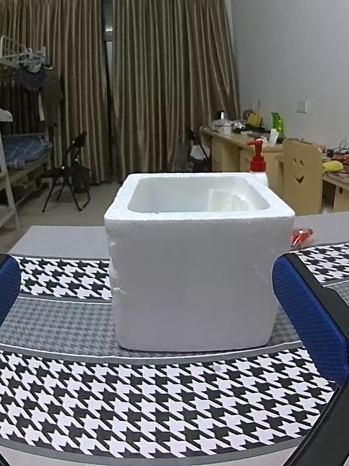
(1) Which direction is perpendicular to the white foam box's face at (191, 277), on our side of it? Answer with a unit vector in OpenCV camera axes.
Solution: [0.00, 0.40, -0.92]
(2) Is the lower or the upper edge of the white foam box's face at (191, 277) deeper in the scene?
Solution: The lower edge
